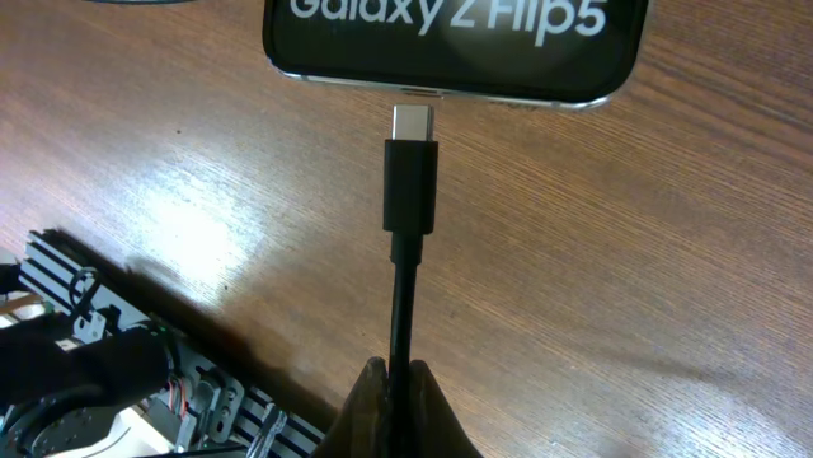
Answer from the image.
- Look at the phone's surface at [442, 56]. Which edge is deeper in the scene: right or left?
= The left edge
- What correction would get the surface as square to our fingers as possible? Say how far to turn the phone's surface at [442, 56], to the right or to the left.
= Turn it to the right by 14°
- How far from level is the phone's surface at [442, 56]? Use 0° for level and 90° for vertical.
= 6°
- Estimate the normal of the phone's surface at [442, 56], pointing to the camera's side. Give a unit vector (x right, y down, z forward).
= (-0.24, 0.17, -0.96)
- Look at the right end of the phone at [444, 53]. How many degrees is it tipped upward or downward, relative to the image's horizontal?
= Downward by 3°
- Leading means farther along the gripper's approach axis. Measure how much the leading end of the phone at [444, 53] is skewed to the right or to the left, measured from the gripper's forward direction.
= To the left by 75°
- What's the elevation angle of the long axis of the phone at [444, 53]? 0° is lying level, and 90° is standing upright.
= 5°
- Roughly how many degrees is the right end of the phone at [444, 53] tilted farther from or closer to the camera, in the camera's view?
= Closer to the camera by 12°
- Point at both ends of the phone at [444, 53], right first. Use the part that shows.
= [635, 62] and [263, 46]
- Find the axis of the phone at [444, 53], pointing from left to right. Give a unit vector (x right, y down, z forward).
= (0.97, 0.14, -0.22)
